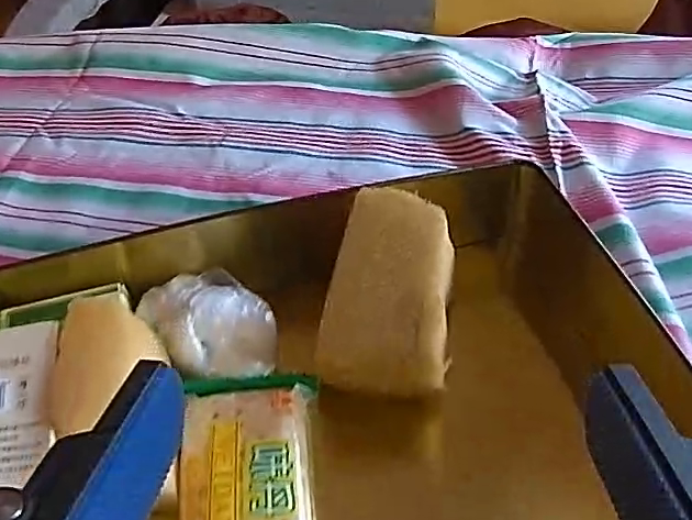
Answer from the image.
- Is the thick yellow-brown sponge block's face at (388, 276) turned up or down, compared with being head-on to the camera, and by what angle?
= Up by 27 degrees.
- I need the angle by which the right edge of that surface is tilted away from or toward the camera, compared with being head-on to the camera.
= Toward by 2 degrees.
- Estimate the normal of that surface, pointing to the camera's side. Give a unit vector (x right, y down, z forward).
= [-0.08, -0.47, -0.88]
